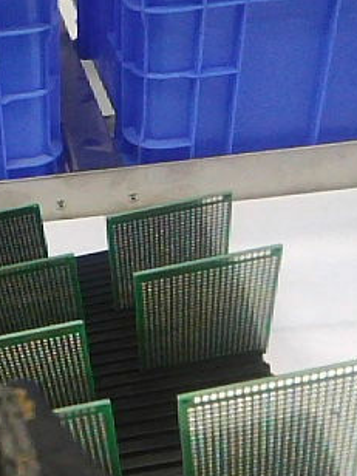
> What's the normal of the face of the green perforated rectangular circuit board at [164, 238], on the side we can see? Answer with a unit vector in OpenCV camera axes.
[0.31, 0.69, -0.66]
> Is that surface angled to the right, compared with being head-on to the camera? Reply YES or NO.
YES
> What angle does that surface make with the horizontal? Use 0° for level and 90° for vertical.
72 degrees.
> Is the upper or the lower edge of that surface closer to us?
The upper edge.
